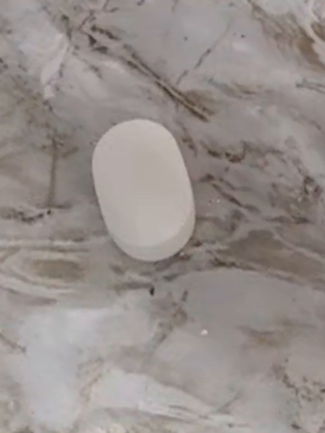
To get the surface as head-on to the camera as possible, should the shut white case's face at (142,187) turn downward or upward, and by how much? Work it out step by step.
Normal (right, down, forward): (-0.11, -0.40, -0.91)
Result: turn it down by 25 degrees
